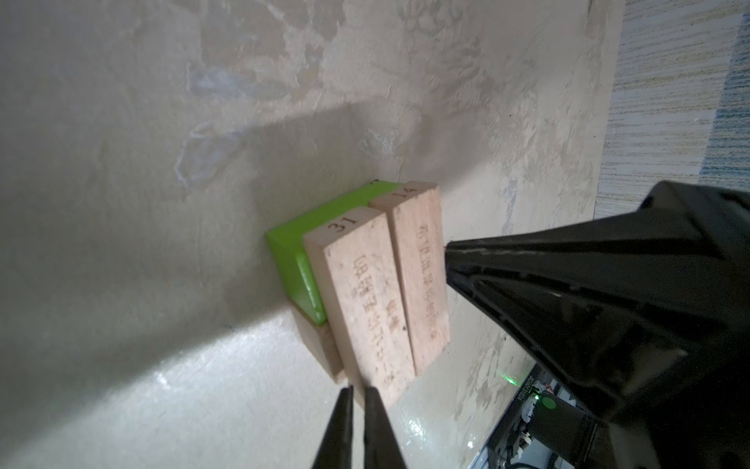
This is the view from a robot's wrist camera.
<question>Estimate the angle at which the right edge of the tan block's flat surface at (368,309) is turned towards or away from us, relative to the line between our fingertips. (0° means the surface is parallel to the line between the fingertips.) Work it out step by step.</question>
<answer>Normal (right, down, forward): x=0.61, y=0.21, z=-0.76
Line between the fingertips: x=1.00, y=0.00, z=0.07
Result: 34° away.</answer>
